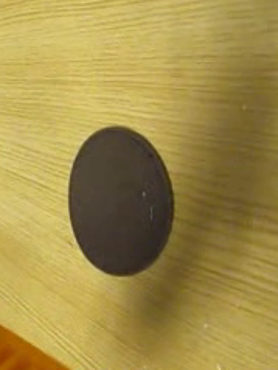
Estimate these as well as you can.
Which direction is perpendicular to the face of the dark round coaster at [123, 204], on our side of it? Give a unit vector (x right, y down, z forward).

x=-0.72, y=0.12, z=-0.68

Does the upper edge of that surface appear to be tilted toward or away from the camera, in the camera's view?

toward the camera

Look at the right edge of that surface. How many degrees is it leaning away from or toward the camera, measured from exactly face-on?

toward the camera by 48°

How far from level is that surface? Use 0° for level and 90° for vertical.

0°

